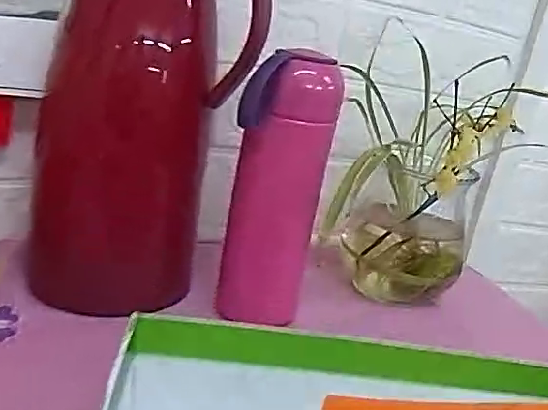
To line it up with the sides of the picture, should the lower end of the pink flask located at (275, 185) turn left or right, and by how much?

turn it right by 9°

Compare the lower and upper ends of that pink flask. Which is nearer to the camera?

the upper end

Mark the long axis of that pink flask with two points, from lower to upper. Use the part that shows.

(257, 323) and (299, 49)

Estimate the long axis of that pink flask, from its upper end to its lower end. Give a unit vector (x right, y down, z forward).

(-0.12, 0.94, 0.32)

